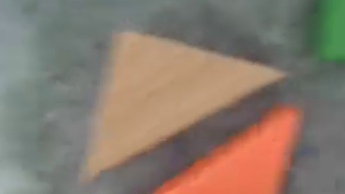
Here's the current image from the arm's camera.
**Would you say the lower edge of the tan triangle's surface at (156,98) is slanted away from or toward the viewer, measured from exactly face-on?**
Away from the viewer.

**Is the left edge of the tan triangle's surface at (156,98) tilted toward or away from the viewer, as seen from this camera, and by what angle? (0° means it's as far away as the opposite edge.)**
Away from the viewer by 6°.

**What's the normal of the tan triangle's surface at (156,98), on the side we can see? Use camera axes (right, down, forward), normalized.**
(-0.08, 0.23, -0.97)

